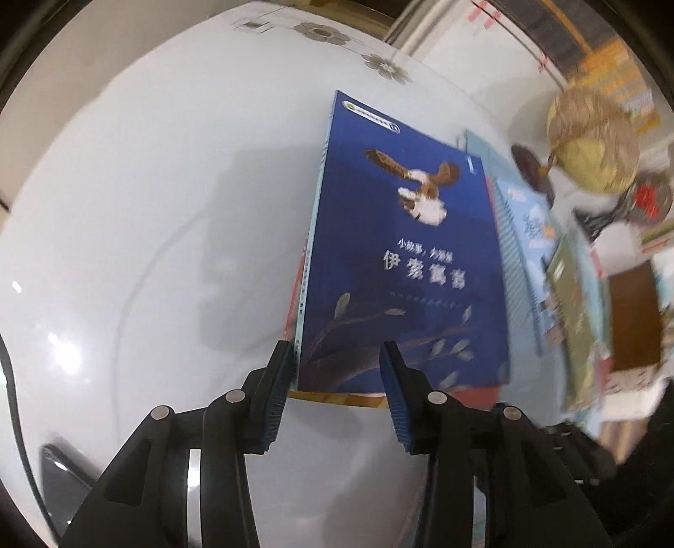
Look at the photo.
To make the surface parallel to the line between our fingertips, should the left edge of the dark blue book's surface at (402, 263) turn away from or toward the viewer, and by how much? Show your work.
Normal (right, down, forward): (0.35, -0.24, -0.91)
Line between the fingertips: (1.00, 0.01, 0.02)
Result: Turn it 19° away from the viewer
